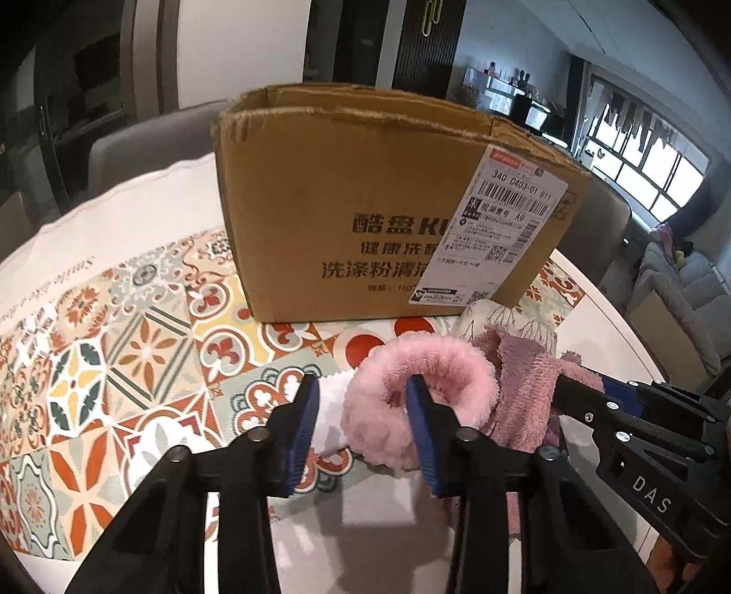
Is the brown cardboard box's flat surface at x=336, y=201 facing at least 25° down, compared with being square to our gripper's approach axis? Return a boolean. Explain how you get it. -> Normal (right, down, forward): x=0.15, y=0.75, z=-0.64
Fingers: x=-0.02, y=-0.22, z=0.98
Result: True
